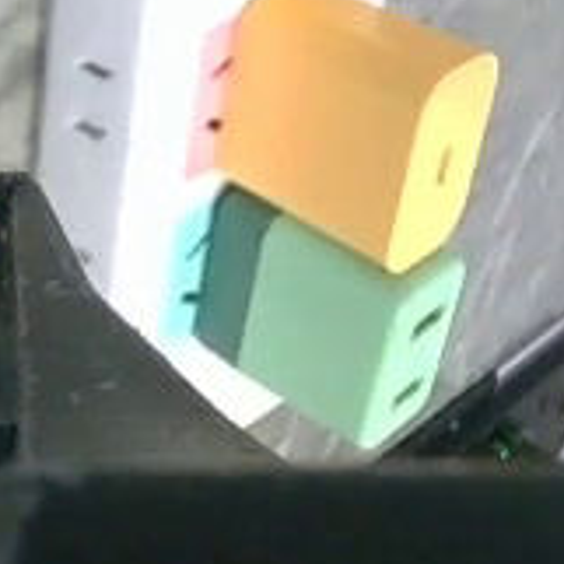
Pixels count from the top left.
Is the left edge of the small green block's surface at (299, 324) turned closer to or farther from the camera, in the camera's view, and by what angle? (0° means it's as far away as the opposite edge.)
40° farther from the camera
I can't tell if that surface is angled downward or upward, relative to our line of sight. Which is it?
downward
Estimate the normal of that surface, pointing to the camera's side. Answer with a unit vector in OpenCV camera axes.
(-0.60, 0.37, -0.72)
